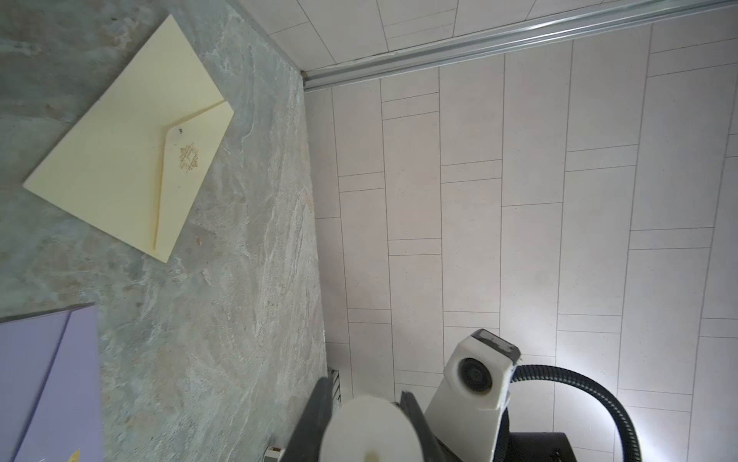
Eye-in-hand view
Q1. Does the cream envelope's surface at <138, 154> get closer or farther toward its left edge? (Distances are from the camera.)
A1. closer

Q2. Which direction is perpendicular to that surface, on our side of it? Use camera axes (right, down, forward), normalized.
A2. (0.97, -0.04, -0.23)

